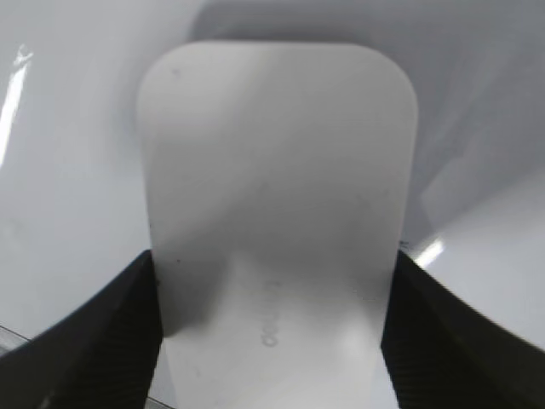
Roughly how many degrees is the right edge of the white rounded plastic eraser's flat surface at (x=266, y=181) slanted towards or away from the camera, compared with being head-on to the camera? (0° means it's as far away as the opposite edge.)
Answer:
2° towards the camera.
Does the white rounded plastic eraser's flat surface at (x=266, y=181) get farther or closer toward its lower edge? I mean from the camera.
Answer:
Farther.
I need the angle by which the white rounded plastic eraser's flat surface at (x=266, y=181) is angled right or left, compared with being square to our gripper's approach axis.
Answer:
3° left.
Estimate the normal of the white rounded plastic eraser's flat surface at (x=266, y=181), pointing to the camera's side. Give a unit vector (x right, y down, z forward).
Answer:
[-0.03, 0.36, -0.93]
